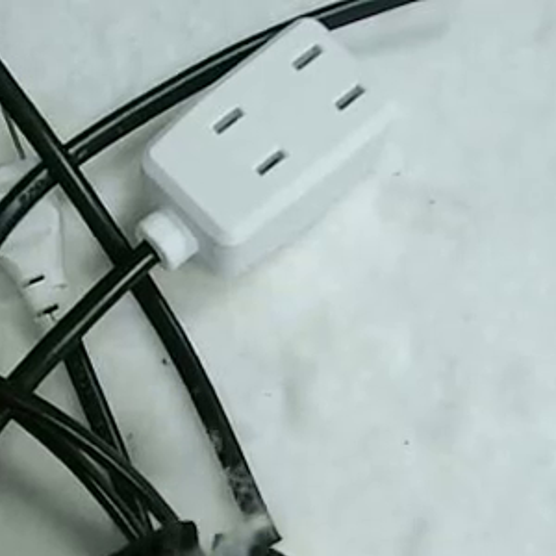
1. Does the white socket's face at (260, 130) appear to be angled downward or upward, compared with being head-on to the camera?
Upward.
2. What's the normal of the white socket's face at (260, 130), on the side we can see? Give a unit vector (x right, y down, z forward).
(0.03, -0.37, -0.93)
